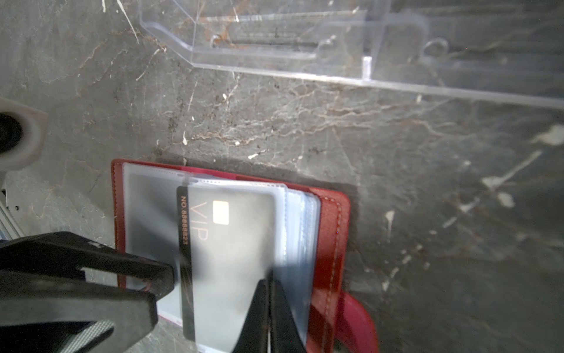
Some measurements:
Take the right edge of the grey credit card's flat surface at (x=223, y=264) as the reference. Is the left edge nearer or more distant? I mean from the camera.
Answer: More distant.
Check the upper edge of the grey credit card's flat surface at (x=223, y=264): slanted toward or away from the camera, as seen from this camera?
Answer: Toward.
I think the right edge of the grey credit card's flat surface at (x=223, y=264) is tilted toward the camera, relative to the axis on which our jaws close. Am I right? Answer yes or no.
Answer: Yes.
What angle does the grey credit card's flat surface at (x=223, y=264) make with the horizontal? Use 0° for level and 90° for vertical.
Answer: 4 degrees.
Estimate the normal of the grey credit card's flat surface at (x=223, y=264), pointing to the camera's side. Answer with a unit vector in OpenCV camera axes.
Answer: [-0.35, 0.10, -0.93]
